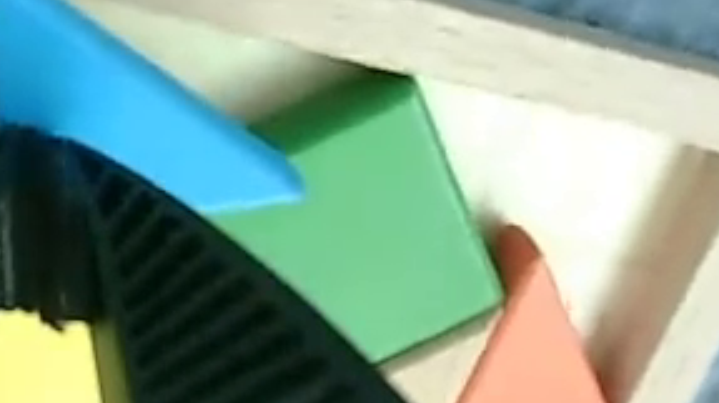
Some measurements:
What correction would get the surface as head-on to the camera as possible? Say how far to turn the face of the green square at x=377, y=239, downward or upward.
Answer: turn it 34° up
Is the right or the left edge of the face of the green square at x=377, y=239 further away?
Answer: right
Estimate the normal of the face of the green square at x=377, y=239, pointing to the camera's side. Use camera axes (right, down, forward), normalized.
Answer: x=0.31, y=0.51, z=-0.80
